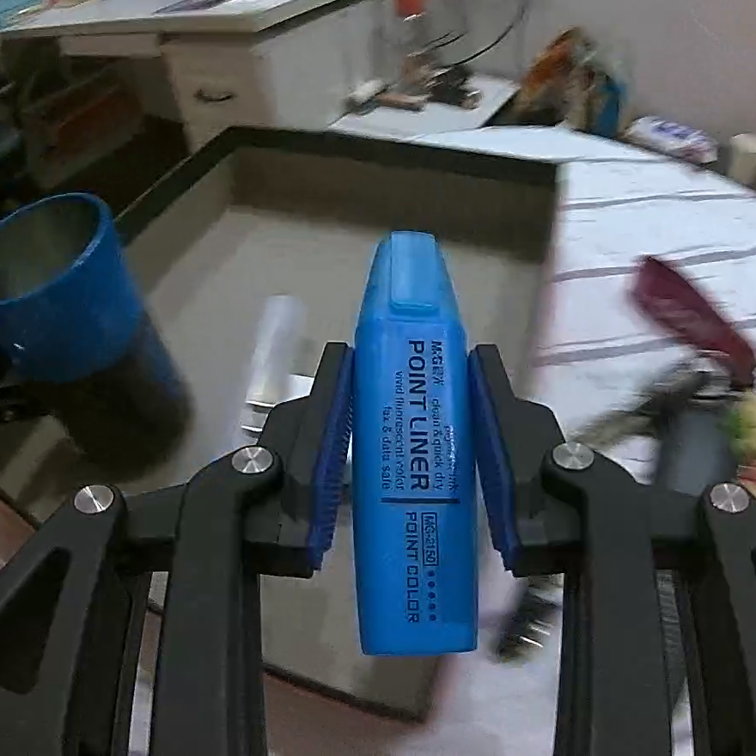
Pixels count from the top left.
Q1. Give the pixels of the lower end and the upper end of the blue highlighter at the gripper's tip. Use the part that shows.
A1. column 417, row 656 and column 404, row 231

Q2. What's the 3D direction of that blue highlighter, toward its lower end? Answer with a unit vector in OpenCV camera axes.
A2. x=0.00, y=0.92, z=-0.39

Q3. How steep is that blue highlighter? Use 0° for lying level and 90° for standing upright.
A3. 14 degrees

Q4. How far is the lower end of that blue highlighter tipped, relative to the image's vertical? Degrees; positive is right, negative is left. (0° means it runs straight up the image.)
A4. 2

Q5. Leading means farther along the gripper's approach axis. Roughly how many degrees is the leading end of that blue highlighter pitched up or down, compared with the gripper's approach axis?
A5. up by 36 degrees

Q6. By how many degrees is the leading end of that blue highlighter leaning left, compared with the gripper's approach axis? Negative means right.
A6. 2

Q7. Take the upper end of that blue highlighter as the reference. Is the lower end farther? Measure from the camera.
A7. no

